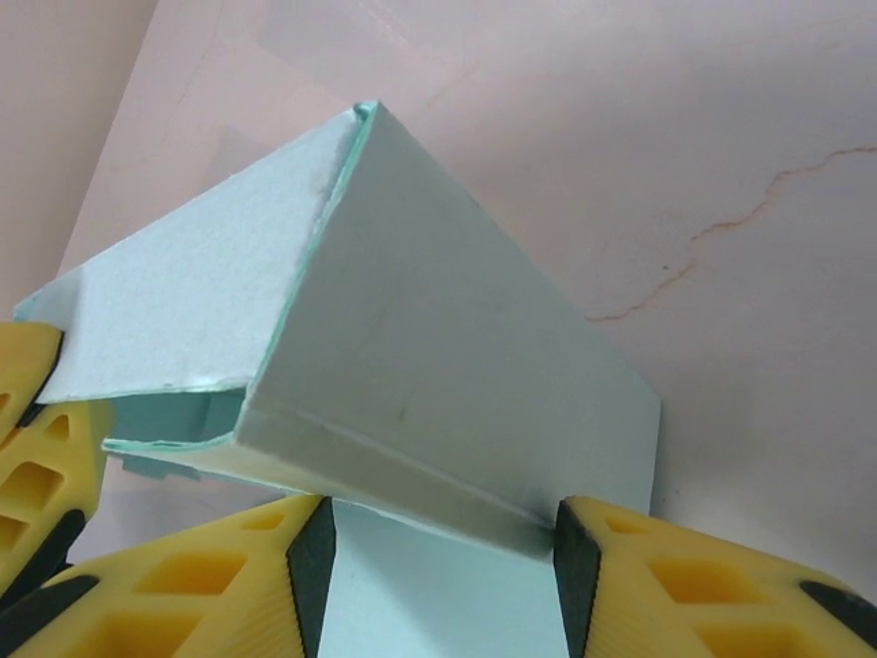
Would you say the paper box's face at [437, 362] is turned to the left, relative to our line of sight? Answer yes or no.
no

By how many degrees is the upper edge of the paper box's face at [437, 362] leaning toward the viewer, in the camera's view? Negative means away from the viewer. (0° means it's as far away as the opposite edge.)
-1

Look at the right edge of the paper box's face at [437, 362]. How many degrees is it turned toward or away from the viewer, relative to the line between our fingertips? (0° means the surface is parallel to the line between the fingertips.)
away by 45°

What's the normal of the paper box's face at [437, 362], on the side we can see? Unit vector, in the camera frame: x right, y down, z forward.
(0.70, -0.06, -0.71)

